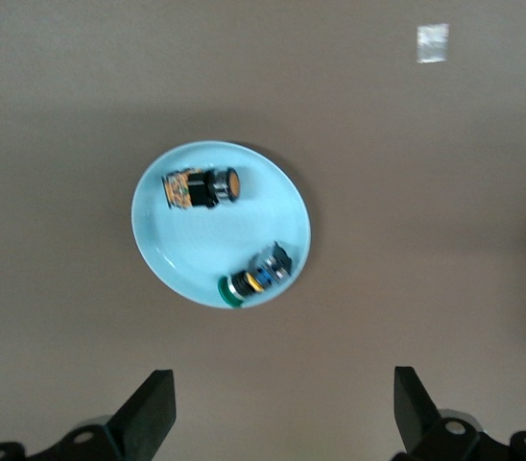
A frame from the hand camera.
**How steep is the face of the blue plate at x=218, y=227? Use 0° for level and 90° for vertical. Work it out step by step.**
Normal (right, down, forward): (-0.15, 0.39, -0.91)
Up: (-0.15, 0.38, -0.91)
Result: 1 deg.

